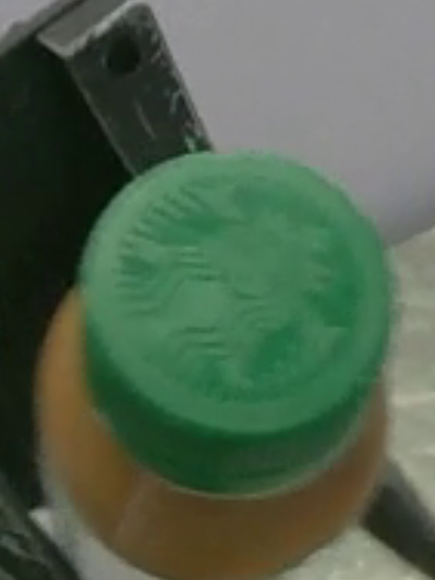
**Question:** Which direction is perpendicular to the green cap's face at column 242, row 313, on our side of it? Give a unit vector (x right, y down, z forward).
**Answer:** [0.05, -0.29, -0.95]

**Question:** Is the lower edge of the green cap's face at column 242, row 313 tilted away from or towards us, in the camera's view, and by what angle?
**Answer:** 16 deg towards

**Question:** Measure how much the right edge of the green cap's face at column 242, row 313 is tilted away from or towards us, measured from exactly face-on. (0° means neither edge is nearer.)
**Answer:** 4 deg away

